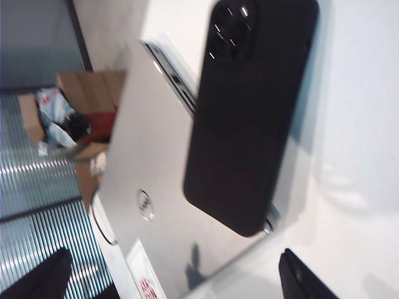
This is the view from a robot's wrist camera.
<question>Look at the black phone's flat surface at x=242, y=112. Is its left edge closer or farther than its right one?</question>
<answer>Farther.</answer>
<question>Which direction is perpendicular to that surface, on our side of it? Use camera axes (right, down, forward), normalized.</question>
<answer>[-0.70, 0.08, -0.71]</answer>
